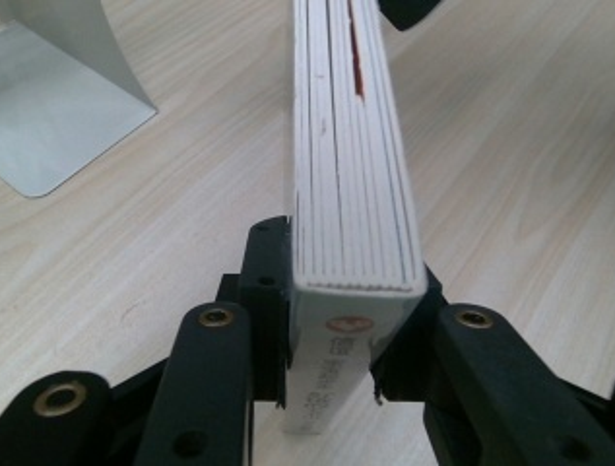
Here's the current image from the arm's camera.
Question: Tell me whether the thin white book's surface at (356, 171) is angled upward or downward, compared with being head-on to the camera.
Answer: upward

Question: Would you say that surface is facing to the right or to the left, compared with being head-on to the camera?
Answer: to the right

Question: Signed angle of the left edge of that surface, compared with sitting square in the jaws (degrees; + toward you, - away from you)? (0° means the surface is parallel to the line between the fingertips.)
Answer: 3

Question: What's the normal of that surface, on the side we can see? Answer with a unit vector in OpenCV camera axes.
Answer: (0.10, -0.54, -0.83)

